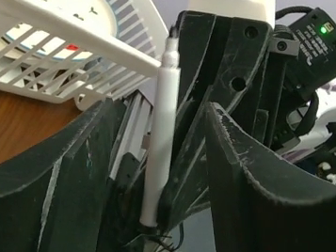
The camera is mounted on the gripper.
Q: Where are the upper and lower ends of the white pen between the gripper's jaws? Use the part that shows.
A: x=176, y=27 and x=149, y=227
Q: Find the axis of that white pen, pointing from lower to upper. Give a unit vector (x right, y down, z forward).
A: x=0.13, y=-0.93, z=-0.34
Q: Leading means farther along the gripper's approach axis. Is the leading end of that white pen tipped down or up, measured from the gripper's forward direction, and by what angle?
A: 50° up
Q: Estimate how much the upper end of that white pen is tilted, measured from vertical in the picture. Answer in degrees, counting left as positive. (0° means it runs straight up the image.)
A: -8
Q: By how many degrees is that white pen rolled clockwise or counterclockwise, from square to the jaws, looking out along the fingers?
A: 10° clockwise
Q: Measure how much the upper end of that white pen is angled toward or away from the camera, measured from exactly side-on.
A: 21° toward the camera
